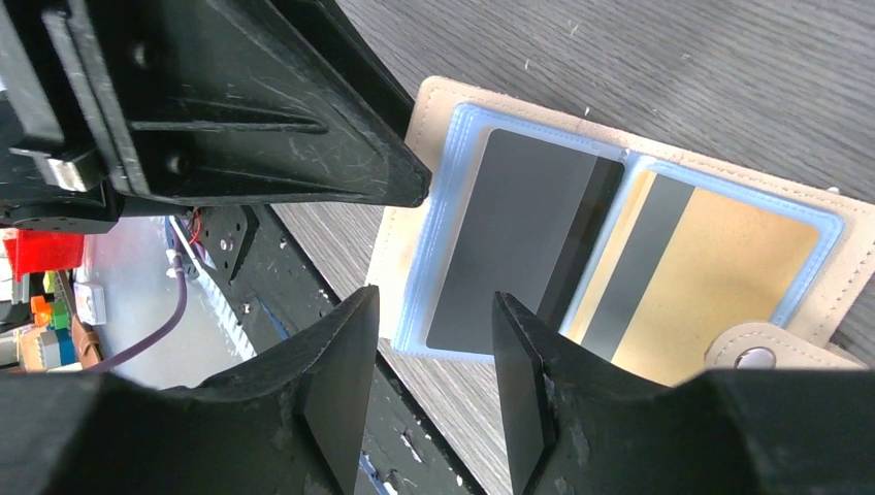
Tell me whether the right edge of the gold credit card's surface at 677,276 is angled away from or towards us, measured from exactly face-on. towards us
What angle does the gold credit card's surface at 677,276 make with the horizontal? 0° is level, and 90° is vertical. 3°
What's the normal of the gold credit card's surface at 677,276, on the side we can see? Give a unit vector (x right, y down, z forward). x=-0.61, y=0.06, z=-0.79
